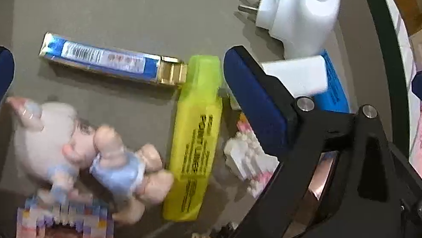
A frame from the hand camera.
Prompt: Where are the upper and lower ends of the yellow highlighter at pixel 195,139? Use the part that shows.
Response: 203,55 and 179,221

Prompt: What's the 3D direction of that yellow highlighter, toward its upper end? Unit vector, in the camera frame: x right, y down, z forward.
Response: x=0.07, y=-0.99, z=-0.08

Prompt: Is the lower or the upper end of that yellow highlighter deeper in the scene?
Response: Lower

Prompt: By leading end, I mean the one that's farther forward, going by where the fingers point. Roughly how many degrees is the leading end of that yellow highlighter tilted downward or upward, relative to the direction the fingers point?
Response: Up by 49 deg

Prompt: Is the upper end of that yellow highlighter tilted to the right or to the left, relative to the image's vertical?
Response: Right

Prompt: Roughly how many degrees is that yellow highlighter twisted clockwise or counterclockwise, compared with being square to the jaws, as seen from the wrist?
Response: CW by 10 deg

